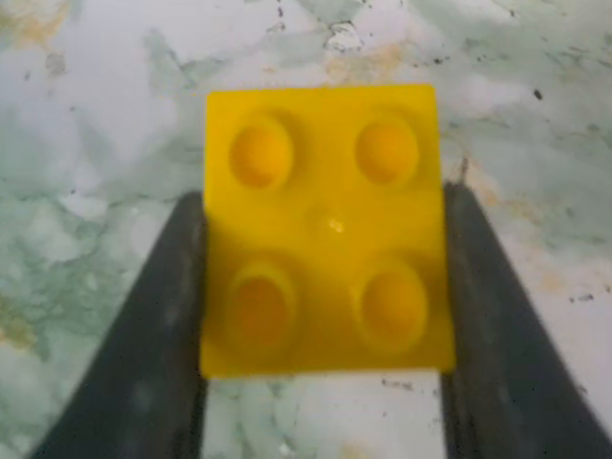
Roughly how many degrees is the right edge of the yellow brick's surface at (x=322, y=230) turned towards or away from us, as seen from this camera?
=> 1° away from us
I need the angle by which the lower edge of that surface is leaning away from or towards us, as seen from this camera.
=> 7° away from us
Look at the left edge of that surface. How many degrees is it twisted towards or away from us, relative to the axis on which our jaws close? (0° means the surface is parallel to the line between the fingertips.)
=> 1° away from us
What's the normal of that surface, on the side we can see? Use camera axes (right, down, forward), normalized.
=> [0.00, 0.11, -0.99]
